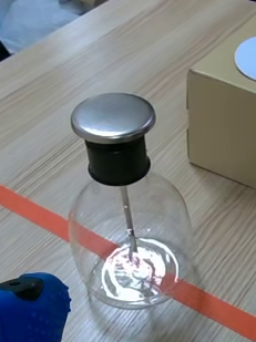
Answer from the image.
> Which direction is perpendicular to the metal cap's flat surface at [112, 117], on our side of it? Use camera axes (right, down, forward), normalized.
(-0.10, -0.74, -0.66)
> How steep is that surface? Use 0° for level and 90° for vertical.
2°
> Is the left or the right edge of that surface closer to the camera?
right
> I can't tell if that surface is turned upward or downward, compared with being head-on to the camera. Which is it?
up
